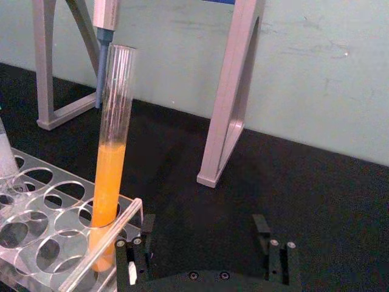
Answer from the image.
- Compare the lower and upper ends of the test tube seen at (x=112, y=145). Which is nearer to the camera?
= upper
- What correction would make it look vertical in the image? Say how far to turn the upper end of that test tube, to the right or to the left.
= turn it left by 7°
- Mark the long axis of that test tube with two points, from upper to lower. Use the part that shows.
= (x=124, y=46) and (x=99, y=248)
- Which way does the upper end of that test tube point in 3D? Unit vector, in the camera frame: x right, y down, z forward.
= [0.25, -0.88, -0.40]
